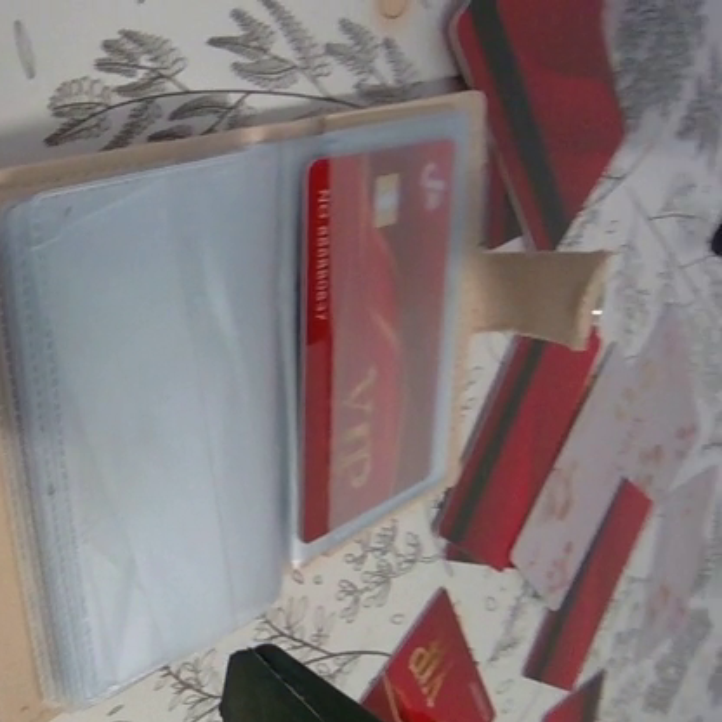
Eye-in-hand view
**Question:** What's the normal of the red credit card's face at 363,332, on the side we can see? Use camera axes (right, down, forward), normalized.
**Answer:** (0.84, 0.16, -0.51)

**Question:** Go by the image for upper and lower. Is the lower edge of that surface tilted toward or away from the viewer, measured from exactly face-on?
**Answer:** Away

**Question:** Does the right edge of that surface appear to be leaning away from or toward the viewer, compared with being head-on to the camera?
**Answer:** Away

